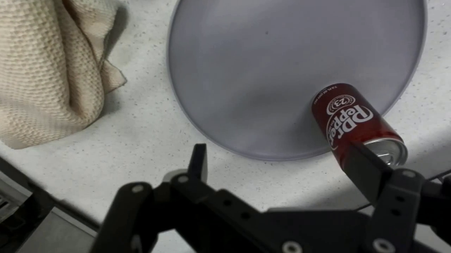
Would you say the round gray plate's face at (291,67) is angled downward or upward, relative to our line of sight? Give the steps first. Normal (right, down, forward): [-0.03, 0.56, -0.83]
Result: Downward.
